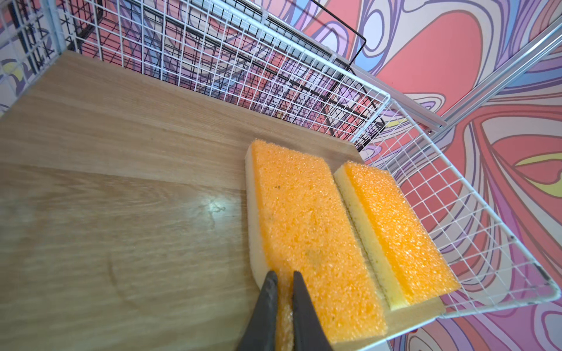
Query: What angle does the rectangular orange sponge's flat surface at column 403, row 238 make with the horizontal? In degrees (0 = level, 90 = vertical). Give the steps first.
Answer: Normal (right, down, forward): (0.40, -0.60, -0.70)
Up: (0.45, -0.61, -0.66)
Result: 4 degrees
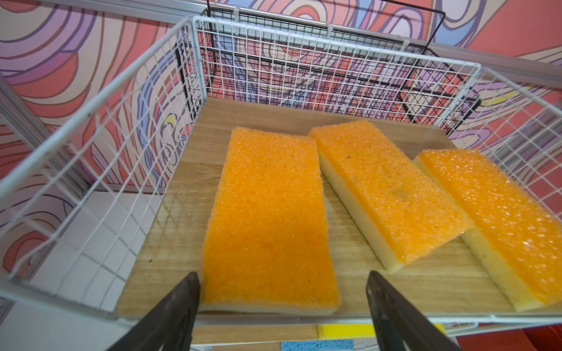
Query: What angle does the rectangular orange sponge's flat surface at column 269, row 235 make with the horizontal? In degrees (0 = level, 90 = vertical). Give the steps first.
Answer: Normal (right, down, forward): (0.15, -0.63, -0.77)
Up: (0.14, -0.66, -0.74)
Result: 2 degrees
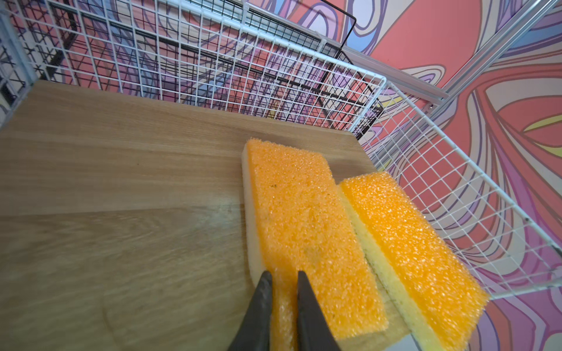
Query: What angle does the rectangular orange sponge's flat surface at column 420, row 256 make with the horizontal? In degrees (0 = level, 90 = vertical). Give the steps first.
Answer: Normal (right, down, forward): (0.28, -0.62, -0.73)
Up: (0.38, -0.62, -0.69)
Result: 6 degrees
